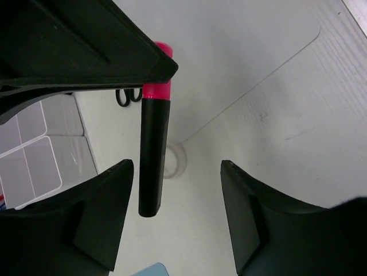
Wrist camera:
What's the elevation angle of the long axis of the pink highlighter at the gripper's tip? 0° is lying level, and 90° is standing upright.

4°.

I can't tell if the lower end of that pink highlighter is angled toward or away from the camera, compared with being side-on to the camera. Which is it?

Away.

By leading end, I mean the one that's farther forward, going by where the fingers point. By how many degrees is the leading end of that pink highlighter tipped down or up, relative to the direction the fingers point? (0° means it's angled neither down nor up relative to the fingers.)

48° up.

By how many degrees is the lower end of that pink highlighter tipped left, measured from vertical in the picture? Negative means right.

4

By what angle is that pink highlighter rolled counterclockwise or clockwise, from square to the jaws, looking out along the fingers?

7° clockwise.

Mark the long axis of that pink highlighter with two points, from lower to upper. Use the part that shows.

(x=148, y=217) and (x=157, y=79)

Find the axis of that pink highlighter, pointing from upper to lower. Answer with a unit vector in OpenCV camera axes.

[-0.09, 0.99, 0.14]

